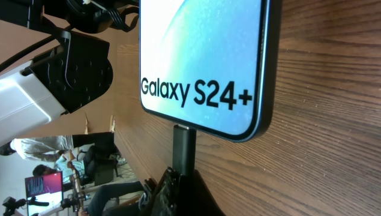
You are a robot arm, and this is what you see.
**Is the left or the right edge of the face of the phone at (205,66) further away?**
Left.

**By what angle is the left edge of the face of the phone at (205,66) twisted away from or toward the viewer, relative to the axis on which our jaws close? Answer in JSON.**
{"direction": "away", "degrees": 48}

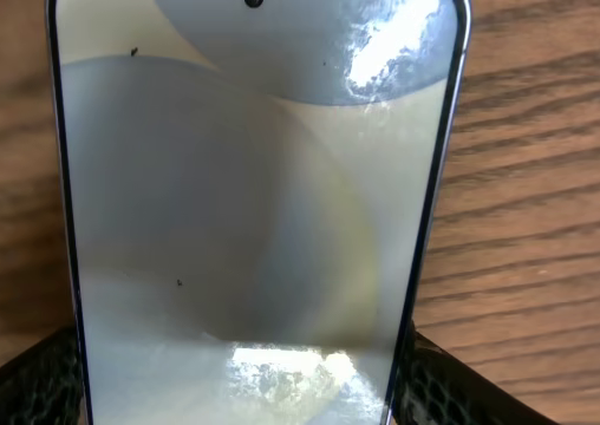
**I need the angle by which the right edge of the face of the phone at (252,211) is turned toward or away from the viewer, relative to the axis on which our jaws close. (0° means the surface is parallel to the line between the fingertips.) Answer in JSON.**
{"direction": "toward", "degrees": 1}

